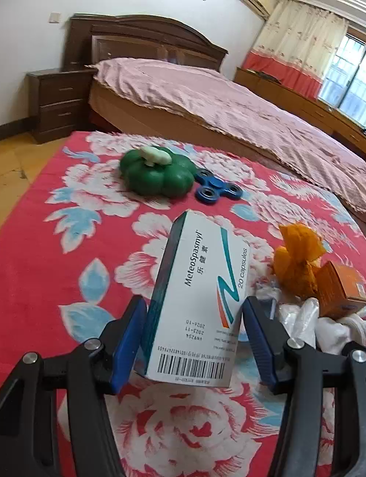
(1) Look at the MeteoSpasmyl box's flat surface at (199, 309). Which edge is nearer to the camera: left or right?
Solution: Left.
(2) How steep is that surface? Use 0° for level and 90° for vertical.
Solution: 26°.
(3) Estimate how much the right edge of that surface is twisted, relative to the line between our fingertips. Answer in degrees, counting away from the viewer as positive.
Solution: 31
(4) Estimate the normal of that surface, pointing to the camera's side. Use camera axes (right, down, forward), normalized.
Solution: [0.47, -0.31, -0.82]
